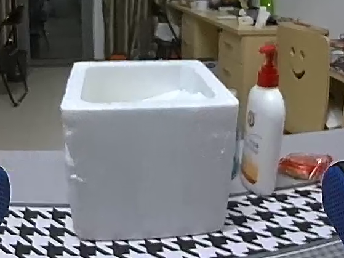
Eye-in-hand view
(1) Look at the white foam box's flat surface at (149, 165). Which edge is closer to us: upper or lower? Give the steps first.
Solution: Normal (right, down, forward): (0.17, 0.41, -0.90)
Result: the upper edge
